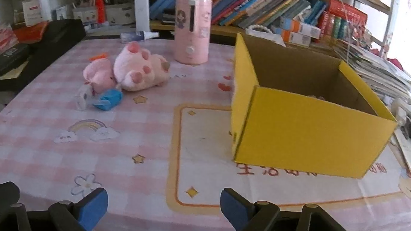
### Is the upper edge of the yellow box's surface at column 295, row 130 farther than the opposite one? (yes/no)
No.

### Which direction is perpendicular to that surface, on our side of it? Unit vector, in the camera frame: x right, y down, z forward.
x=-0.07, y=0.60, z=-0.80

